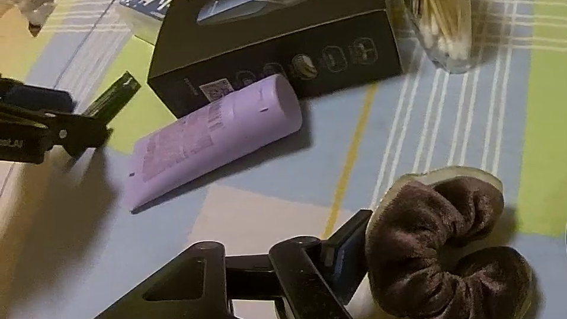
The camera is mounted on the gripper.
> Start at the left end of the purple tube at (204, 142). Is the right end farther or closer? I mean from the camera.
Closer
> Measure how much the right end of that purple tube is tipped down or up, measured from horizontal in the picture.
Up by 28 degrees
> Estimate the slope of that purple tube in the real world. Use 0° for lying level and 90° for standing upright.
10 degrees
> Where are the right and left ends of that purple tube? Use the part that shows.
(296, 96) and (116, 191)
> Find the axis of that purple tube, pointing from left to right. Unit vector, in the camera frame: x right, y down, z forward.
(0.83, -0.36, -0.43)
